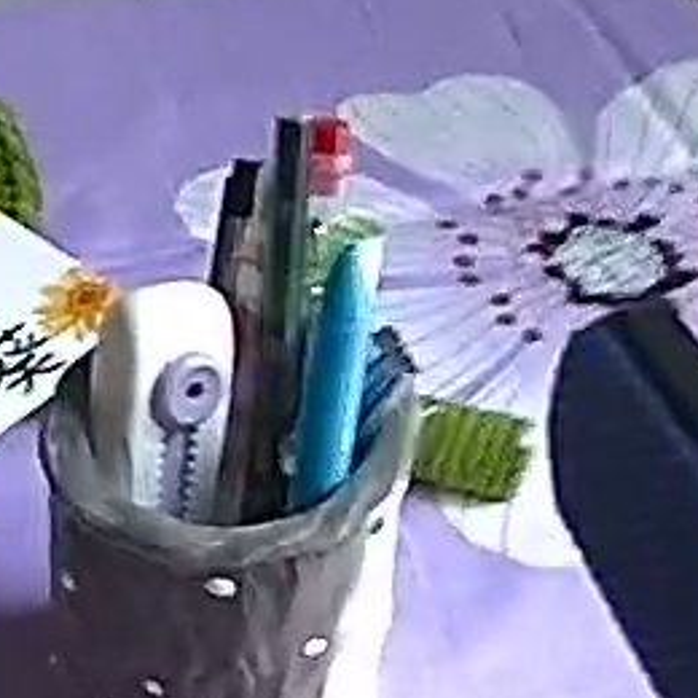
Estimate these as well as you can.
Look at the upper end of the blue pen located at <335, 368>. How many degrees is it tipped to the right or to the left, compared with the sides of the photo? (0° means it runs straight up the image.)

right by 10 degrees

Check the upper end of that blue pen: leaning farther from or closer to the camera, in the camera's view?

closer

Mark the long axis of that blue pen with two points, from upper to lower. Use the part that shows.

<359, 227> and <309, 509>

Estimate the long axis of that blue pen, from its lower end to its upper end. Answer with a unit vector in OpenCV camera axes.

x=0.14, y=-0.88, z=-0.45

